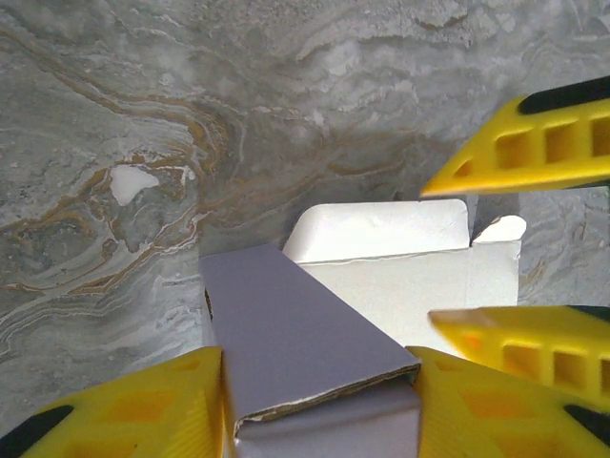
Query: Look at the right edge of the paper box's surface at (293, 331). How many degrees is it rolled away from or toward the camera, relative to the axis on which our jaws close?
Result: 4° toward the camera
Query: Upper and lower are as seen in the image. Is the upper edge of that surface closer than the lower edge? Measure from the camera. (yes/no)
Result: no
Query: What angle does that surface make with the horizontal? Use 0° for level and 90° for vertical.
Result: 90°
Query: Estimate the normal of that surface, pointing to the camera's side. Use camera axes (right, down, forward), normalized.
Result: [-0.08, -0.98, -0.16]
